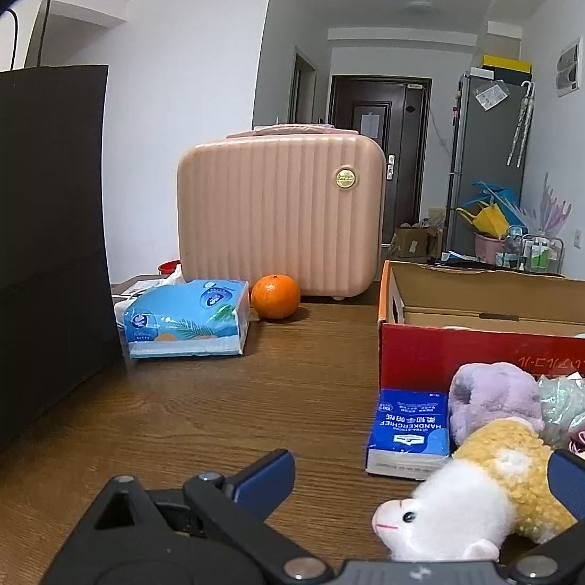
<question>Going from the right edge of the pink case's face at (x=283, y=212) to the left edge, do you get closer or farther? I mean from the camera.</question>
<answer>farther</answer>
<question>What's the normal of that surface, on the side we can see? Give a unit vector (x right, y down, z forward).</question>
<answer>[-0.23, 0.30, -0.93]</answer>
